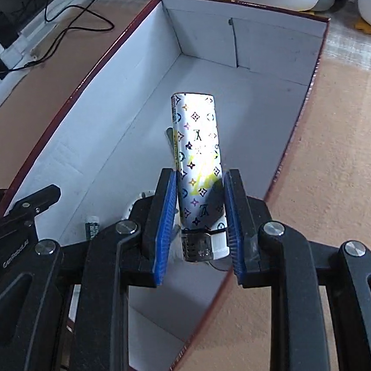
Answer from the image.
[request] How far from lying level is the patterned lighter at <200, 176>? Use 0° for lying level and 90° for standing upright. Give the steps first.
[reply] Ends: lower <208, 260>; upper <192, 92>
Axis, upper to lower (right, down, forward): (0.08, 0.99, -0.13)
Up: (-0.24, -0.30, -0.92)
Result: 11°
